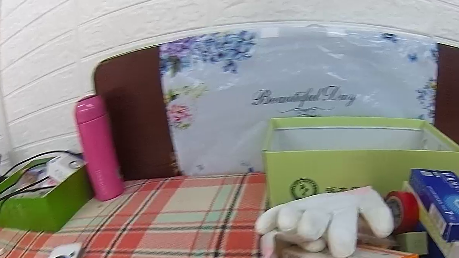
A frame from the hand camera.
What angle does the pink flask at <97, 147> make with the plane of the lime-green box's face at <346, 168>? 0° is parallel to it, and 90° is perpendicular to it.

5°

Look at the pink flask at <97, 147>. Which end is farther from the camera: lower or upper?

the lower end

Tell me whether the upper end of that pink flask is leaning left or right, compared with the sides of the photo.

left

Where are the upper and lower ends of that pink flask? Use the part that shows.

<86, 96> and <113, 198>

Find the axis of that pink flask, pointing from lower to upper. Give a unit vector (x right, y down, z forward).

x=-0.15, y=-0.97, z=-0.20

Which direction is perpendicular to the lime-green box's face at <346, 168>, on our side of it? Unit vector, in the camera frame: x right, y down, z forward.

x=-0.20, y=0.31, z=-0.93

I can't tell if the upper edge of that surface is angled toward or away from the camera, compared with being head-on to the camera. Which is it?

toward the camera

